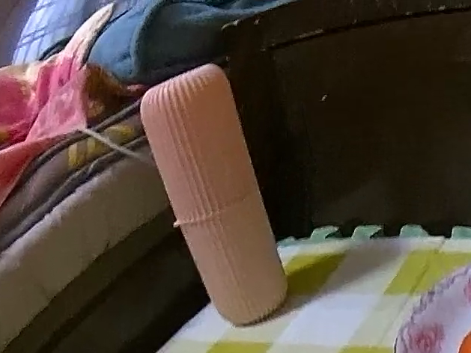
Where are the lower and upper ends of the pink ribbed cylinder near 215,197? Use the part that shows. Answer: 259,319 and 180,74
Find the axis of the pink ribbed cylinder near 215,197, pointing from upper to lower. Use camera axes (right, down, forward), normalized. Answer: [0.31, 0.92, 0.24]
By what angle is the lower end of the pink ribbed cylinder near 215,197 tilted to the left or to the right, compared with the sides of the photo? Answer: to the right by 18°
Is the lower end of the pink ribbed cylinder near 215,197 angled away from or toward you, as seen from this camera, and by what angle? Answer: away from me by 16°
